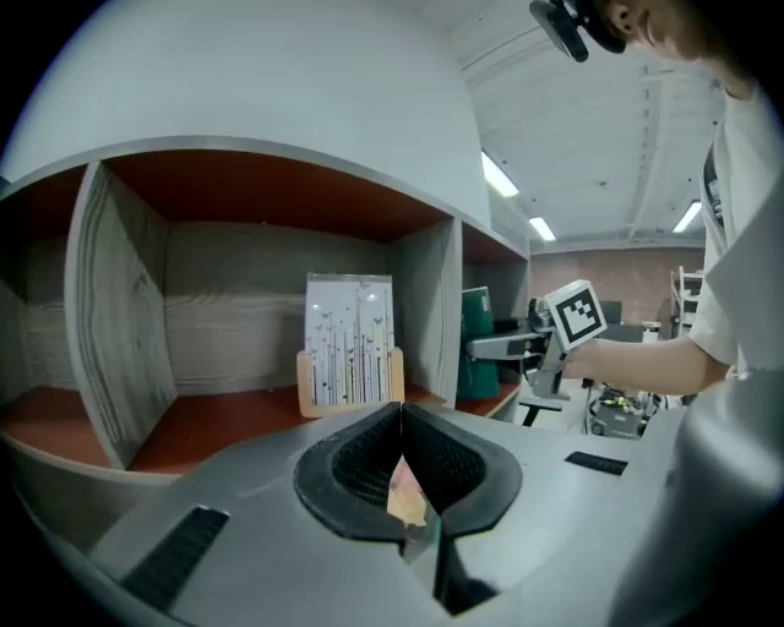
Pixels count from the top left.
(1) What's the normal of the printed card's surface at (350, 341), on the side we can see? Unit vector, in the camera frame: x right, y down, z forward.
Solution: (0.22, -0.20, -0.95)
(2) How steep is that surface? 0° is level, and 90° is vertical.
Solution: 75°
